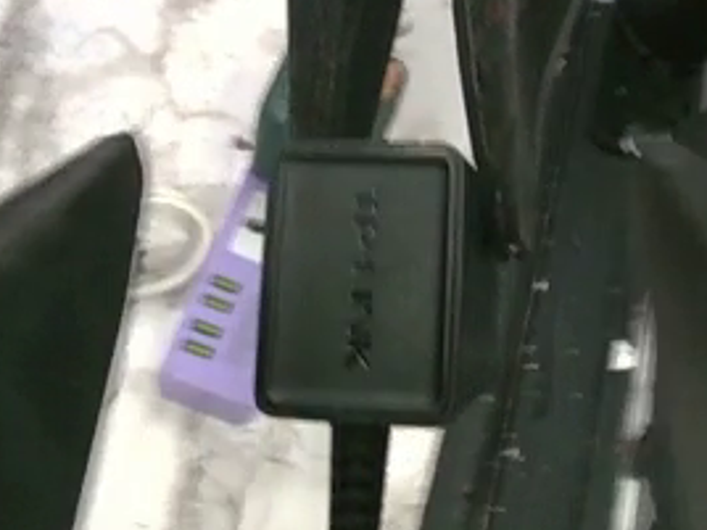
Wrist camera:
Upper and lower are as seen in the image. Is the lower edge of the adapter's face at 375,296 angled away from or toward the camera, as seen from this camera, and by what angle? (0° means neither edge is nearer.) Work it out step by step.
Normal (right, down, forward): x=-0.18, y=-0.04, z=-0.98
Result: Toward the camera by 1°
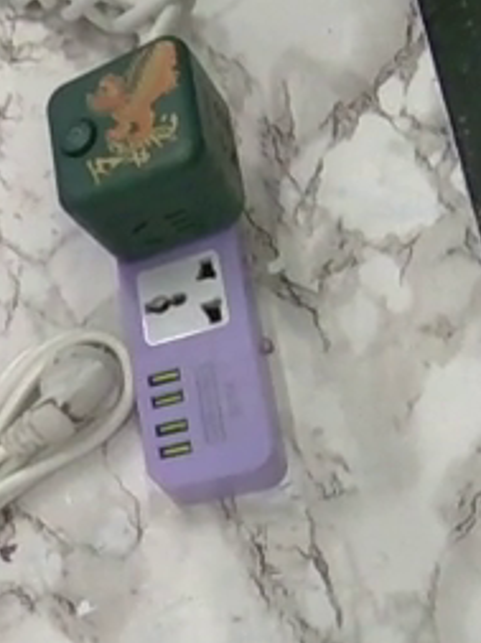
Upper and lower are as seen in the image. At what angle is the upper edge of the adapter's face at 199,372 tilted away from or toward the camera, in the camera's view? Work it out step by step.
Normal (right, down, forward): x=-0.19, y=-0.37, z=-0.91
Result: Away from the camera by 20°
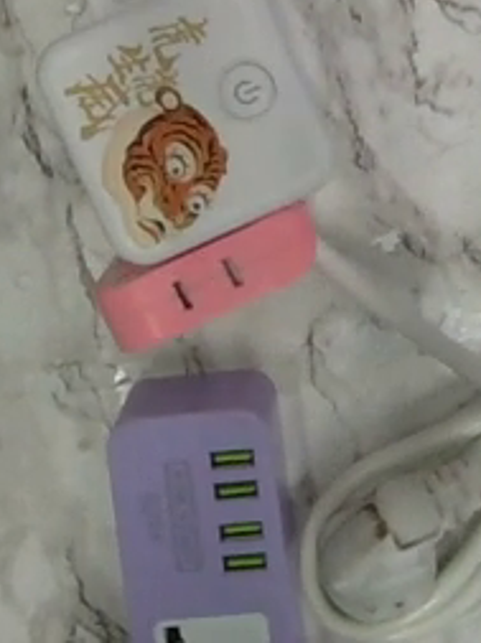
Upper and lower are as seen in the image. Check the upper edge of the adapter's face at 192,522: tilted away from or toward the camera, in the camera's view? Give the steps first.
Normal (right, down, forward): x=-0.08, y=0.29, z=-0.95
Result: Toward the camera
